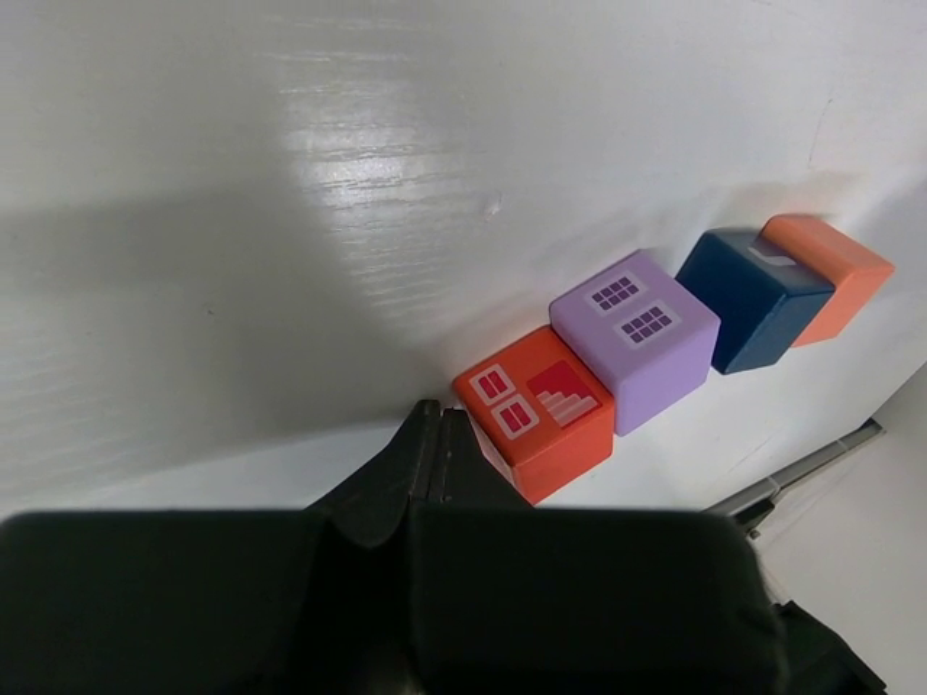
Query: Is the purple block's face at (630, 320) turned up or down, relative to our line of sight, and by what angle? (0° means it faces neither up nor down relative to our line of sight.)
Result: 31 degrees up
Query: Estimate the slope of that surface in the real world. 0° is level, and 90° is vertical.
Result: 87 degrees
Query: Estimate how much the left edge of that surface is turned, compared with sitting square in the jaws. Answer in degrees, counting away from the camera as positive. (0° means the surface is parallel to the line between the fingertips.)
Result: 17
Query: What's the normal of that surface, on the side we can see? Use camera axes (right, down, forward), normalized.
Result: x=-0.29, y=-0.47, z=-0.83
